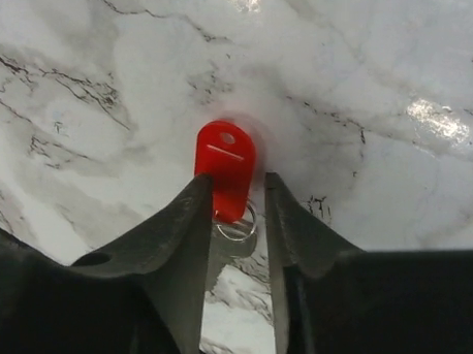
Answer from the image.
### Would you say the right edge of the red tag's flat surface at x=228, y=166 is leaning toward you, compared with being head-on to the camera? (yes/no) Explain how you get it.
Normal (right, down, forward): [-0.28, 0.51, -0.81]
Result: Yes

